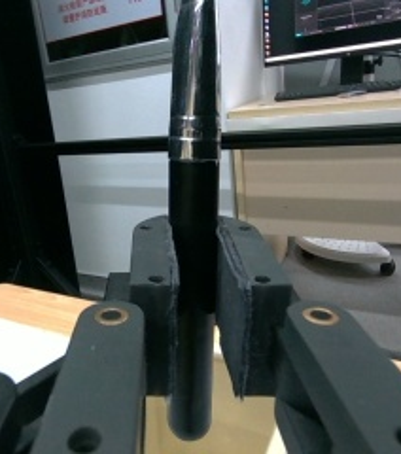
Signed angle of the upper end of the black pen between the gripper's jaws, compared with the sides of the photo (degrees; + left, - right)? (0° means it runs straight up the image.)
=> 0
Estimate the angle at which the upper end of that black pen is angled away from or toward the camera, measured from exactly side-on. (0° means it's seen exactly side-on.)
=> Toward the camera by 11 deg
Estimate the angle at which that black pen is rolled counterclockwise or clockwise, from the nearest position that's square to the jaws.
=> Counterclockwise by 1 deg
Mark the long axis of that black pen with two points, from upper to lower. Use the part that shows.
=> 196,0 and 194,438
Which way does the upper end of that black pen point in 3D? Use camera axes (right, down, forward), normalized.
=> [0.01, -0.99, -0.16]
